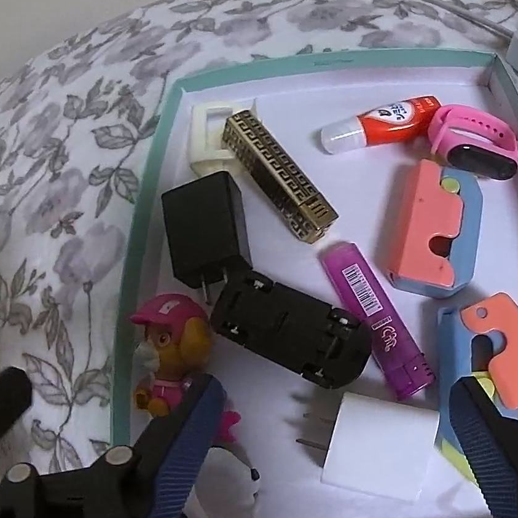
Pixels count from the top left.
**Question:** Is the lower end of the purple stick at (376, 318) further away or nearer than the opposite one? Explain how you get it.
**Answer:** Ends: lower (418, 393); upper (334, 243)
Axis, upper to lower (right, down, forward): [0.36, 0.80, -0.47]
Result: Nearer.

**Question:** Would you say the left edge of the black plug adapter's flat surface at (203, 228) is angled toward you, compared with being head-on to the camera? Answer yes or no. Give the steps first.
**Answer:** Normal (right, down, forward): [-0.26, -0.27, -0.93]
Result: No.

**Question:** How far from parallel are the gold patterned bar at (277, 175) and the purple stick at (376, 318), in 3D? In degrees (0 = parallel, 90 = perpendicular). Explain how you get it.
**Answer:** Ends: upper (229, 116); lower (324, 234)
Axis, lower to upper (right, down, forward): [-0.60, -0.78, 0.16]
Other ends: upper (334, 243); lower (418, 393)
Other axis, lower to upper: [-0.36, -0.80, 0.47]
Result: 23 degrees.

